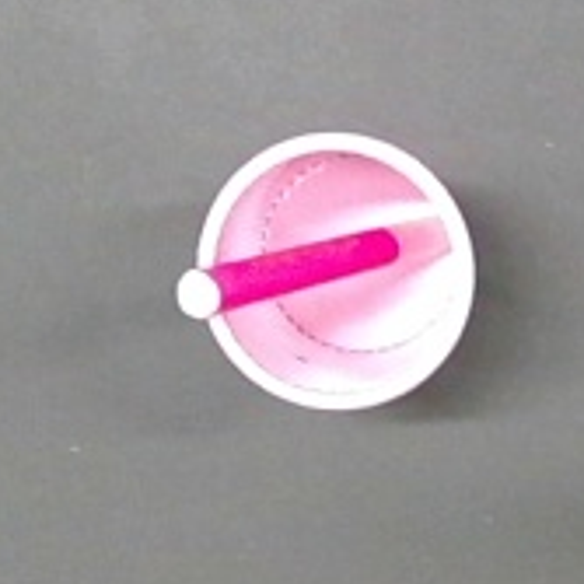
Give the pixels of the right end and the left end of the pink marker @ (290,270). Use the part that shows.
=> (401,242) and (178,299)
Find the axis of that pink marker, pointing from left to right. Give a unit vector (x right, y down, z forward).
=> (0.70, -0.19, 0.68)
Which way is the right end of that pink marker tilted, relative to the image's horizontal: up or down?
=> up
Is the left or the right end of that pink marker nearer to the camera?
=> the left end
